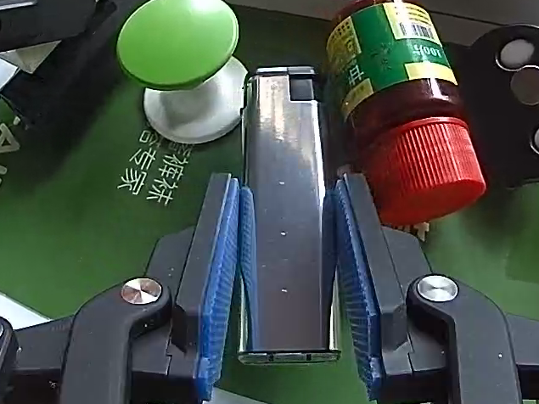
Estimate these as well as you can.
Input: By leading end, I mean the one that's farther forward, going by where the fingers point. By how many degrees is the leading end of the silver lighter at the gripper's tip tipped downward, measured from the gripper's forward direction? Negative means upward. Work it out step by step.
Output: Ends: upper column 281, row 67; lower column 293, row 363
Axis, lower to upper (right, down, forward): x=-0.02, y=-0.93, z=0.38
Fingers: x=0.02, y=-0.51, z=0.86
Result: -37
